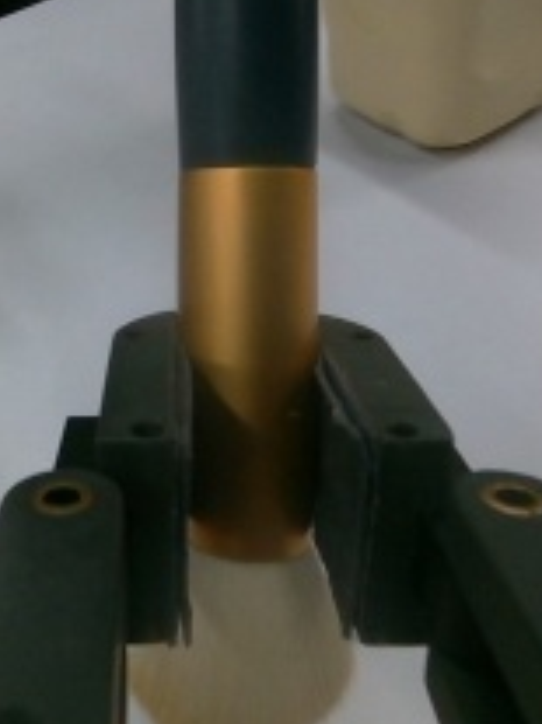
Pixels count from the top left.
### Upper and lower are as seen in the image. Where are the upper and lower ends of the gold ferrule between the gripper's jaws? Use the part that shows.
(248, 167) and (260, 558)

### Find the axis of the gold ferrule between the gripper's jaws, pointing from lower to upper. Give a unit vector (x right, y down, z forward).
[-0.02, -0.97, -0.25]

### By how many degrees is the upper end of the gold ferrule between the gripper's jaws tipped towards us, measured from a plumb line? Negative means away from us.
-32

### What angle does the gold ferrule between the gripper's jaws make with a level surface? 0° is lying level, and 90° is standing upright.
56°.

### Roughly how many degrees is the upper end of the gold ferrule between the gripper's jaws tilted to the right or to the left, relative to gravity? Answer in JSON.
{"direction": "right", "degrees": 12}

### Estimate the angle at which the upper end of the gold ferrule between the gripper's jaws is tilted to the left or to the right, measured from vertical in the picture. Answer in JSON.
{"direction": "left", "degrees": 2}

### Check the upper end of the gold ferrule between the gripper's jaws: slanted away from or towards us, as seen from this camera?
Towards.

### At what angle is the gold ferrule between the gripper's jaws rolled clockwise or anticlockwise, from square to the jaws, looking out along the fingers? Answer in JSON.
{"direction": "anticlockwise", "degrees": 3}

